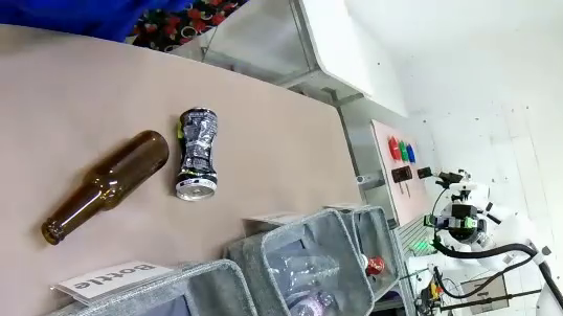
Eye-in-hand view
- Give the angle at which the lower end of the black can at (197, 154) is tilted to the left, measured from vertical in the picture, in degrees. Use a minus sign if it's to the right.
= 0
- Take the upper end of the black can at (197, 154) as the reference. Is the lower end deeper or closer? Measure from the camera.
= closer
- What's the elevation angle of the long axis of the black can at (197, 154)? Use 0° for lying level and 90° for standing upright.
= 1°
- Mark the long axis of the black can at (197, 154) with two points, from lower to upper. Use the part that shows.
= (198, 200) and (197, 108)
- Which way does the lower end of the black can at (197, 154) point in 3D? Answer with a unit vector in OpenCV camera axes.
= x=0.09, y=0.91, z=-0.41
